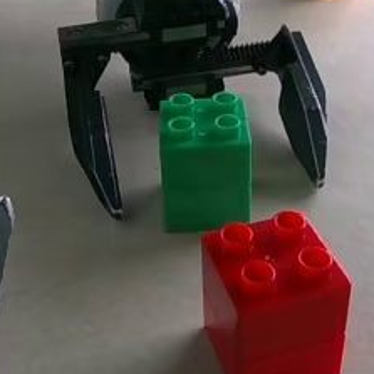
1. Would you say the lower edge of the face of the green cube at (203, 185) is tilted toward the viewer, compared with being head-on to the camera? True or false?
false
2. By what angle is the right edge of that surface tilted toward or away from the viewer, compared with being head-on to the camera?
away by 8 deg
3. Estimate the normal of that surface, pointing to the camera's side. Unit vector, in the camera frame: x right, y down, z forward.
(0.09, 0.55, -0.83)
